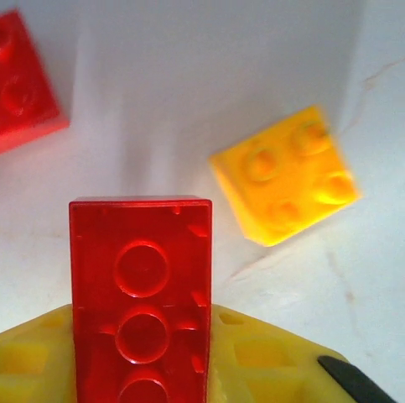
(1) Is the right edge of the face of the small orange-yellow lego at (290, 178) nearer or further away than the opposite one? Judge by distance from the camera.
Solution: further away
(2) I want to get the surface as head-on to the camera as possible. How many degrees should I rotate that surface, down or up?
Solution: 0°
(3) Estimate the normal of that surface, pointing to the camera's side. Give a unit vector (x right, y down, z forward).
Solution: (0.19, 0.06, -0.98)
